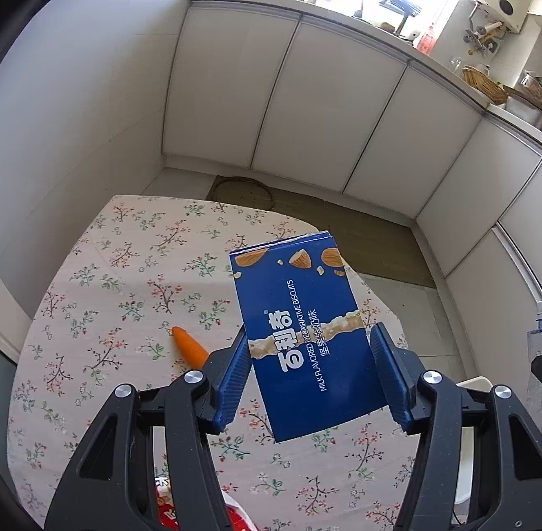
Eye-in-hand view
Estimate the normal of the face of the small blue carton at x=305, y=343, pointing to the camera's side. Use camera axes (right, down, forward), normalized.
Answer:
[-0.07, -0.41, -0.91]
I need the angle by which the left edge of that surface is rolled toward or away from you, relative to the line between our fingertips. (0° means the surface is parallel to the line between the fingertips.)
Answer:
4 degrees toward.
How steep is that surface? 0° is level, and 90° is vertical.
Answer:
22 degrees.
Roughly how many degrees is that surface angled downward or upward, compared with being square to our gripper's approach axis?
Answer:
39 degrees up.
